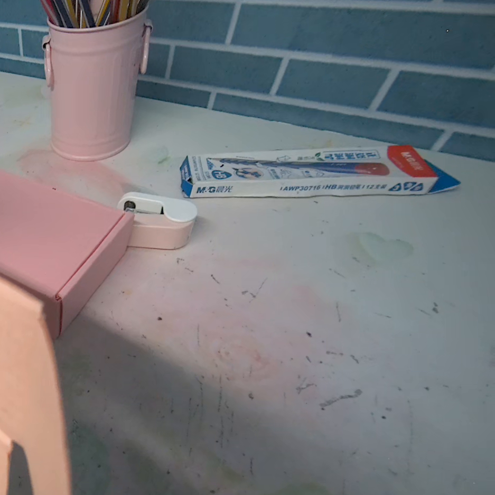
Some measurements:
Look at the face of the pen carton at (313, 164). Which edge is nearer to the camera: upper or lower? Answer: lower
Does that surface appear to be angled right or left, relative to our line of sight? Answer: right
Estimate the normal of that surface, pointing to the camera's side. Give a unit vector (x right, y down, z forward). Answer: (0.27, -0.77, -0.58)
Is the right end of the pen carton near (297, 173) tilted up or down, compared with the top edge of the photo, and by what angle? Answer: 2° up
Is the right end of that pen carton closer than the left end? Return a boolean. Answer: false
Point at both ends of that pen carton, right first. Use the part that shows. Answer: (464, 169) and (179, 177)
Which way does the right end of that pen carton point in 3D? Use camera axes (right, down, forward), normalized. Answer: (0.93, 0.07, 0.35)
